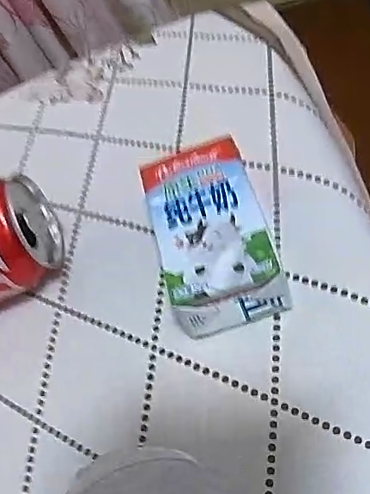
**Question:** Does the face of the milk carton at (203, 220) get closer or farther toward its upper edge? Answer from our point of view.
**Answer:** Farther.

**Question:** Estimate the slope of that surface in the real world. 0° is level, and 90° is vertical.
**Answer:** 1 deg.

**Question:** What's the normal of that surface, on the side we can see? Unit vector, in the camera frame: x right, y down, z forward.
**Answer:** x=-0.30, y=-0.56, z=-0.77

